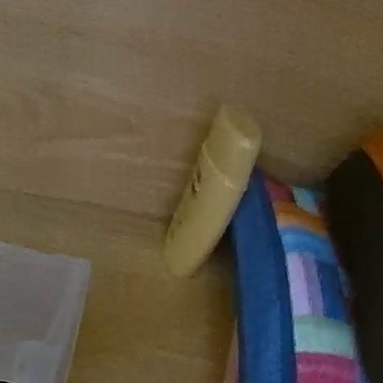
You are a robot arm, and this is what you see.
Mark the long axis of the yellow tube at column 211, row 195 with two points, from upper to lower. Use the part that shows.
column 245, row 113 and column 171, row 273

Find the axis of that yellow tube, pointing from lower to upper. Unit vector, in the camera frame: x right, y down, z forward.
(0.36, -0.74, -0.57)

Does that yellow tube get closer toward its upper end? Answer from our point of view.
Yes

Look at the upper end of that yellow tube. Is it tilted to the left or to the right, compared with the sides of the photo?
Right

